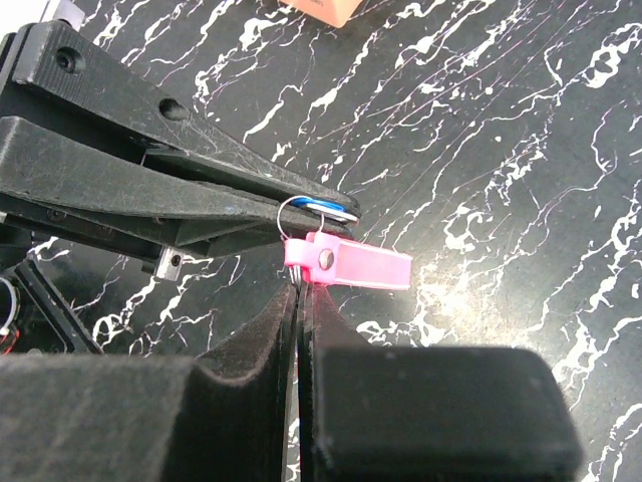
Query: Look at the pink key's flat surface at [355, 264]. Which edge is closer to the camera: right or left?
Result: Left.
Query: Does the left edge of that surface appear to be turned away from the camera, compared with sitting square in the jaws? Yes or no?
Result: No.
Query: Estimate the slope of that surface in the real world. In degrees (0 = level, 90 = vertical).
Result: 61 degrees.
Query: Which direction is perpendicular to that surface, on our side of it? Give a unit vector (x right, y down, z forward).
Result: x=0.74, y=0.04, z=-0.68
